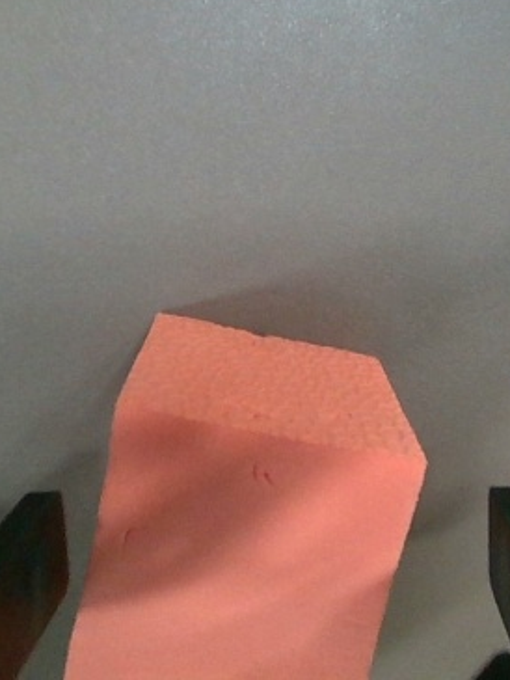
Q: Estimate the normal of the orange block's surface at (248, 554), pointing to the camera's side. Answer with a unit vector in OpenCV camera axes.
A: x=-0.01, y=0.27, z=-0.96
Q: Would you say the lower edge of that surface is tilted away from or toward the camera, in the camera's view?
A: Away from the camera
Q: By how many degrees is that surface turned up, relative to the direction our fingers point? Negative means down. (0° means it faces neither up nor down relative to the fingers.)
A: -1
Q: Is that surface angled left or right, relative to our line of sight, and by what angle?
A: Left by 1°
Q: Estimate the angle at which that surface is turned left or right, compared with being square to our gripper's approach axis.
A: Right by 4°
